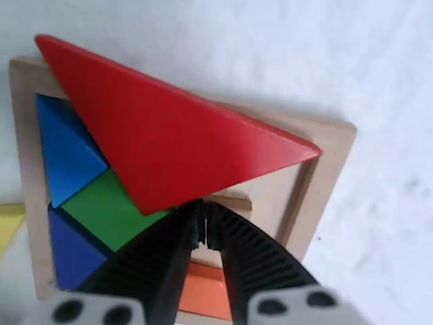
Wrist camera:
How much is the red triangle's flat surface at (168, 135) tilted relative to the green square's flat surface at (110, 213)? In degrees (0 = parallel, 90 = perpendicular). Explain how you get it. Normal (right, down, forward): [-0.18, 0.46, -0.87]
Other normal: [-0.07, 0.46, -0.88]
Result: 6°
